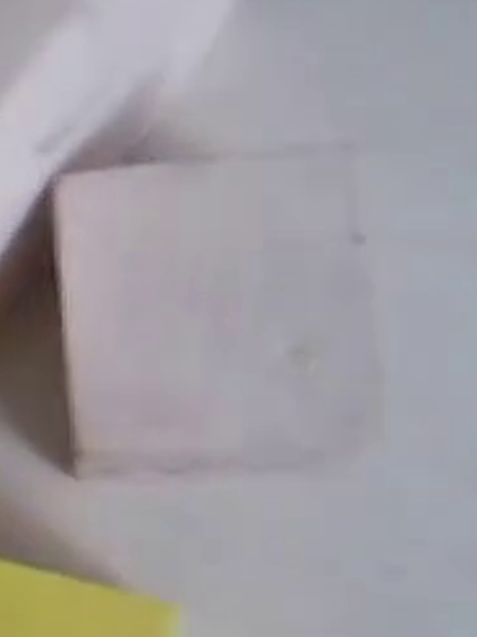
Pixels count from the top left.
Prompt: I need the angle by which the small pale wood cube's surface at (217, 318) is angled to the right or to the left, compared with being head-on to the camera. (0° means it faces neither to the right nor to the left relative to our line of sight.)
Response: right by 5°

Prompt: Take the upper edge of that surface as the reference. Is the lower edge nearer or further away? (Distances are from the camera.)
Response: nearer

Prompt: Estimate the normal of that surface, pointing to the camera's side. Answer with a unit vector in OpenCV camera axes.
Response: (0.10, -0.20, -0.97)

